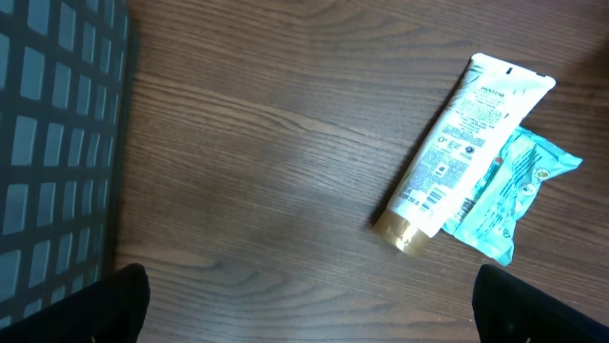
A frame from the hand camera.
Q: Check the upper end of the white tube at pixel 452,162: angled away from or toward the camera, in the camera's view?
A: Away.
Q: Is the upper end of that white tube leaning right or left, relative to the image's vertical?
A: Right.
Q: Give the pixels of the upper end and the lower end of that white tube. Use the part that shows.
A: 519,64 and 394,245
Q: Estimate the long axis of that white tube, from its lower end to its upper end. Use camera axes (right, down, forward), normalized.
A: x=0.60, y=-0.79, z=0.11
